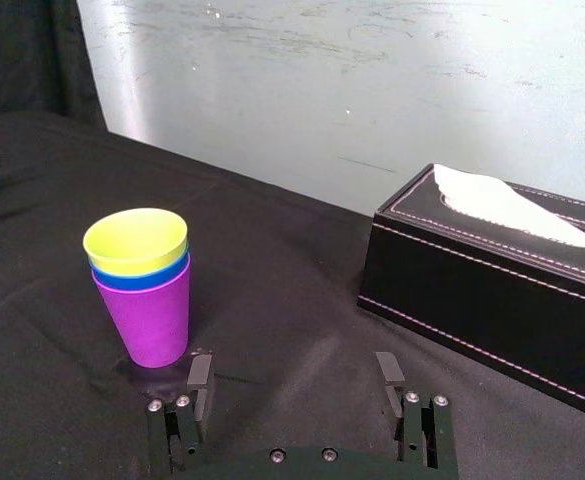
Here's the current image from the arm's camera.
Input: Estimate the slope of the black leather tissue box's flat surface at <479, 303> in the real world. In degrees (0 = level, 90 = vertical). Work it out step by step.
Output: Normal (right, down, forward): [-0.57, 0.41, -0.71]
Up: [0.04, -0.83, -0.55]
Result: 89 degrees.
